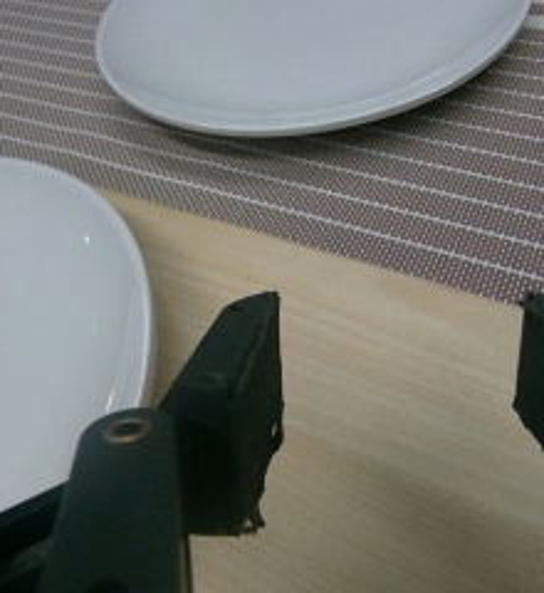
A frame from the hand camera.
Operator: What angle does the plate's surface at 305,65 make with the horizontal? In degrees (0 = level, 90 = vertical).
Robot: 1 degree
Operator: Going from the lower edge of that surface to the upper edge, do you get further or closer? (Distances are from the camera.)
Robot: Further
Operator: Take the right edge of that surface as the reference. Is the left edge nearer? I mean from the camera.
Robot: No
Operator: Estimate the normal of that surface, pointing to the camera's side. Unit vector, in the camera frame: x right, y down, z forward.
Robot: x=-0.24, y=-0.58, z=-0.78
